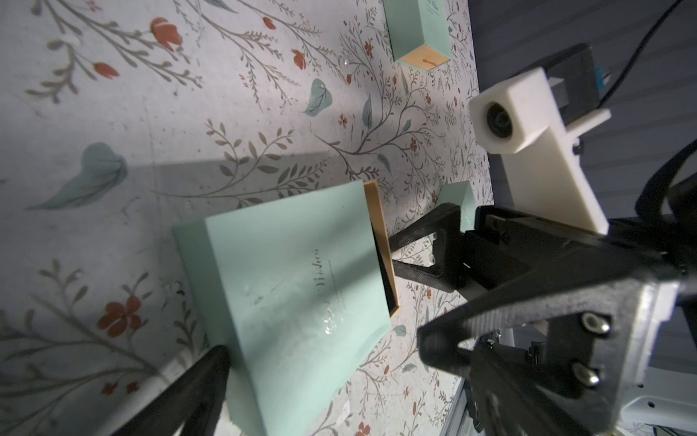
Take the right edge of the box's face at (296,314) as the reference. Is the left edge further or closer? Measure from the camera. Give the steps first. Normal (right, down, forward): (0.74, -0.10, -0.66)
Result: closer
